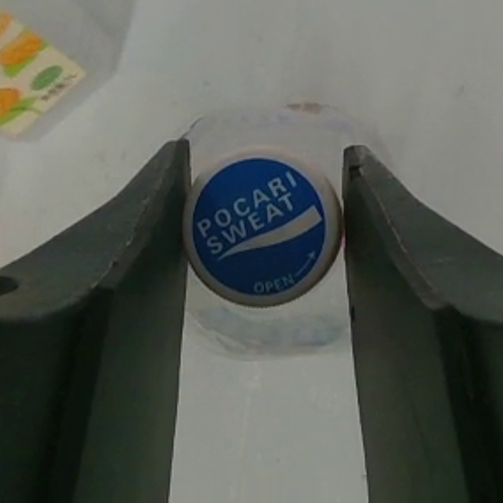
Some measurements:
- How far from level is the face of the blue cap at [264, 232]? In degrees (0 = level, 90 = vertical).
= 7°
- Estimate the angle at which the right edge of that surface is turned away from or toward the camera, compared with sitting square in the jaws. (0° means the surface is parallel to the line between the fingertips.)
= 2° toward
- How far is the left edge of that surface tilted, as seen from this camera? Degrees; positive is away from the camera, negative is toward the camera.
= 4
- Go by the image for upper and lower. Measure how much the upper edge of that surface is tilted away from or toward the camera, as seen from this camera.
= 2° toward
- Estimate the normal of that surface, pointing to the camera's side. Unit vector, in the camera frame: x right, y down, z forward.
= [-0.08, 0.06, -0.99]
